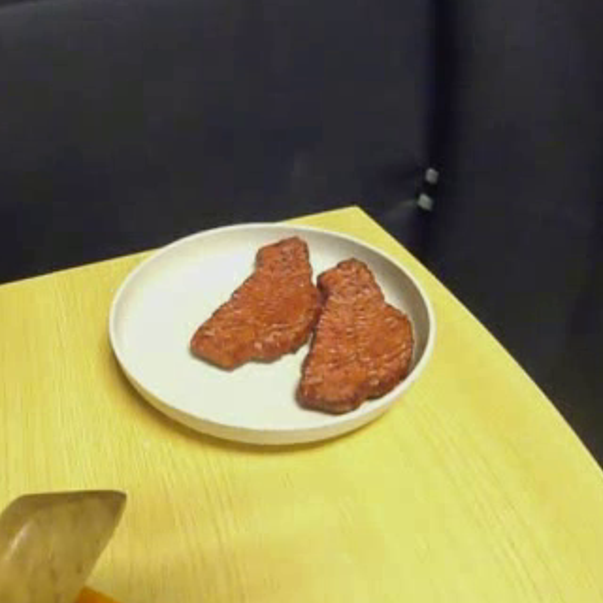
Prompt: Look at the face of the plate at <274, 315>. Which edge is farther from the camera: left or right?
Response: left

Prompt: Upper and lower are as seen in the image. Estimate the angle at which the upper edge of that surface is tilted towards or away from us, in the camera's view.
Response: 46 degrees away

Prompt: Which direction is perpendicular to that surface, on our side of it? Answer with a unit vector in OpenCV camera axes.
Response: [-0.13, -0.72, -0.68]

